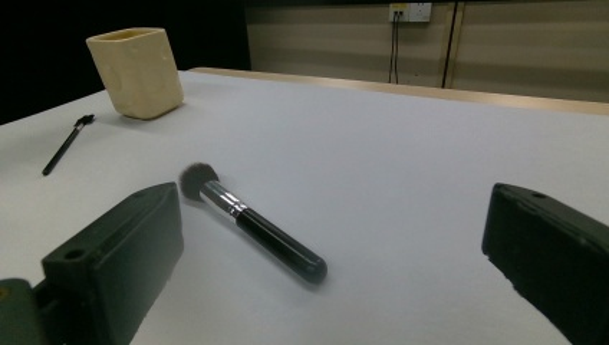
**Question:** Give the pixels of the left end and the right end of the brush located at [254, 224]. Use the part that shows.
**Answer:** [183, 170] and [324, 277]

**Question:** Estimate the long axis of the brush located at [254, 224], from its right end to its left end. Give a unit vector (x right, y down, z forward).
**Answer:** x=-0.71, y=-0.37, z=0.60

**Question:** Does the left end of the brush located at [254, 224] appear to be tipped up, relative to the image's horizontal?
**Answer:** yes

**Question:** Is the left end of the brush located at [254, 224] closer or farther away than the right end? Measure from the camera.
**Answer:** farther away

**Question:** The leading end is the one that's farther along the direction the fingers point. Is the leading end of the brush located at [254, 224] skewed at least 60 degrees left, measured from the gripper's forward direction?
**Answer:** no

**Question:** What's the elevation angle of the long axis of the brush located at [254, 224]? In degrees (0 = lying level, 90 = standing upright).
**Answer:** 2 degrees

